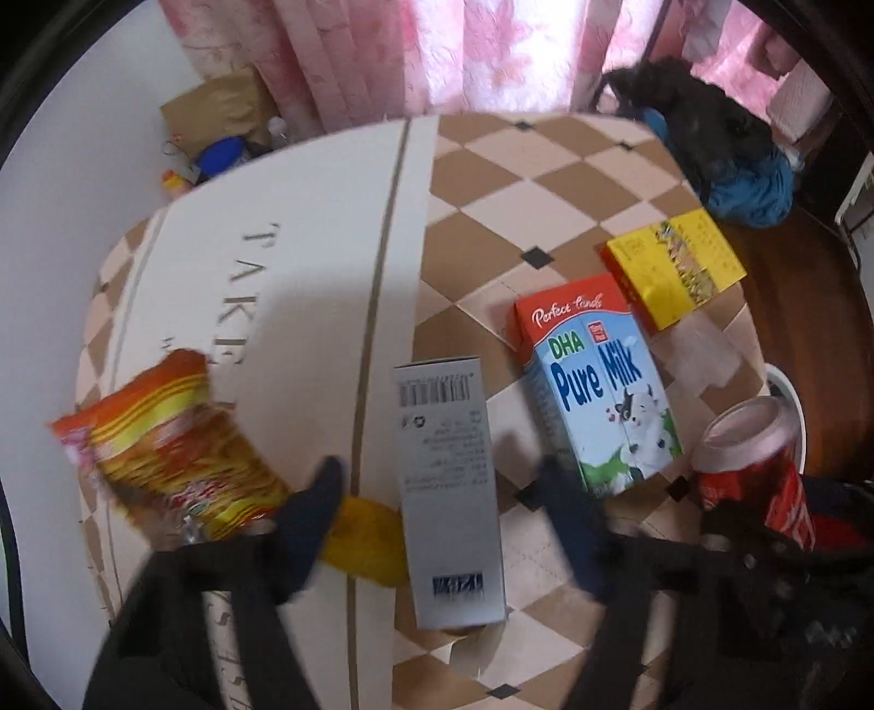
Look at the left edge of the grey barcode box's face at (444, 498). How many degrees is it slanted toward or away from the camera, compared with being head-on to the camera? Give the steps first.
Normal (right, down, forward): [-0.05, -0.25, -0.97]
Result: 2 deg away from the camera
